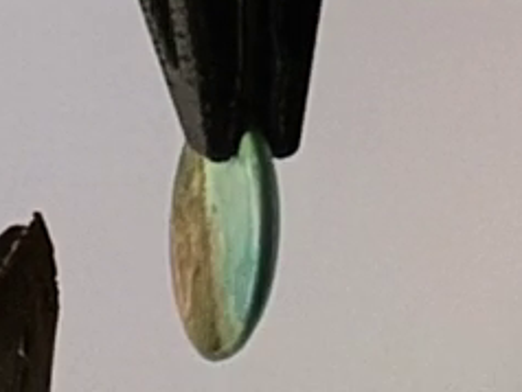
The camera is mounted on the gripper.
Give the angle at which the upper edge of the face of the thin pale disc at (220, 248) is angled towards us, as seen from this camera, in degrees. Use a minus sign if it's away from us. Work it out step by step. Normal (right, down, forward): (-0.90, -0.03, -0.43)
Result: -2
